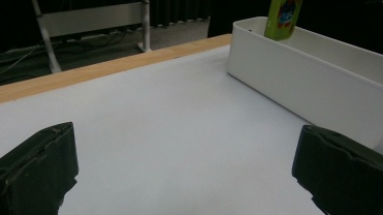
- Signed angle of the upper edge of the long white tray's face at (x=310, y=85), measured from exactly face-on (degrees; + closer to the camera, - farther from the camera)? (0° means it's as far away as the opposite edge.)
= 20
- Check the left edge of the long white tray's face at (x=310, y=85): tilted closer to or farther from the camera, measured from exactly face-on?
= Farther from the camera
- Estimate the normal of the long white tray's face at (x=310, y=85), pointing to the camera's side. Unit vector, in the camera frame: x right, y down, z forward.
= x=-0.78, y=0.36, z=-0.51
